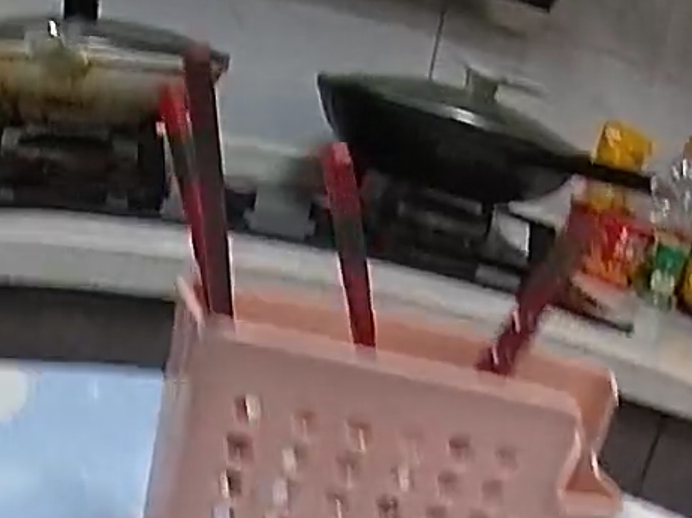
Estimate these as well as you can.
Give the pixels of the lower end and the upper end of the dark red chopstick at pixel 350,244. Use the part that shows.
365,347 and 334,142
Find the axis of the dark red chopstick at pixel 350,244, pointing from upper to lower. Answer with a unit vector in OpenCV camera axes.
[0.10, 0.86, 0.50]
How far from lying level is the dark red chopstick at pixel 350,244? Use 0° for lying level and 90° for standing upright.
62 deg.
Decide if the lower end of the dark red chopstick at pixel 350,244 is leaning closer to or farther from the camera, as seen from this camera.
Farther.
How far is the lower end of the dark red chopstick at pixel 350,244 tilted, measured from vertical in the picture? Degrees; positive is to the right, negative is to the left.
9
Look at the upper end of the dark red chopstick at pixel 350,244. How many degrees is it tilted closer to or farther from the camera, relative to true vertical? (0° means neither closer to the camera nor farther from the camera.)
21 deg closer.
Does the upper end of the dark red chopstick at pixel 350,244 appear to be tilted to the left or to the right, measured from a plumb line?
Left.
